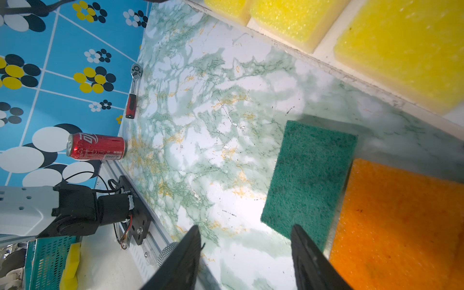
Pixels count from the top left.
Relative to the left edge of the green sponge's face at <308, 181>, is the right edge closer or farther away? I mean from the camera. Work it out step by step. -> Normal (right, down, forward): [-0.64, -0.09, -0.76]
Result: Closer.
